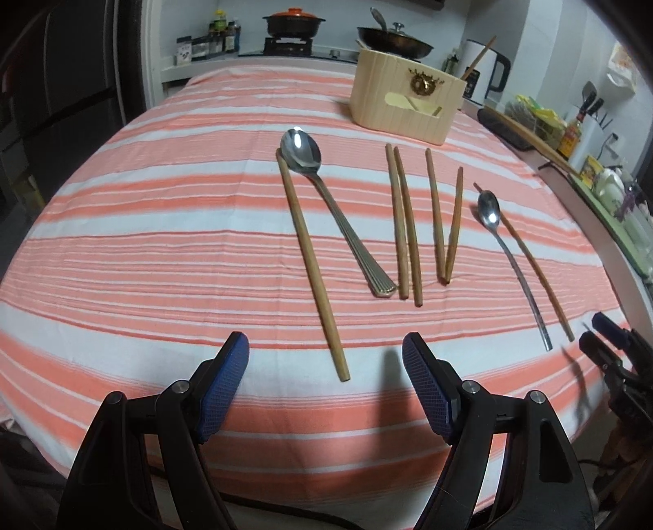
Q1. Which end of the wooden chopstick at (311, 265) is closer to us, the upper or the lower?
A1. lower

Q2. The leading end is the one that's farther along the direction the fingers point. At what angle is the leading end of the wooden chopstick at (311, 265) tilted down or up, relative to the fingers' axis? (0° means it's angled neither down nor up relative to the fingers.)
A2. 39 deg up

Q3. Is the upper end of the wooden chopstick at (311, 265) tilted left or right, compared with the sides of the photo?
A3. left

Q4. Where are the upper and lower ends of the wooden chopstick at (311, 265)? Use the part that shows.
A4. (279, 149) and (345, 381)

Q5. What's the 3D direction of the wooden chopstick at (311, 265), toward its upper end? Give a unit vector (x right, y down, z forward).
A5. (-0.26, -0.77, 0.58)

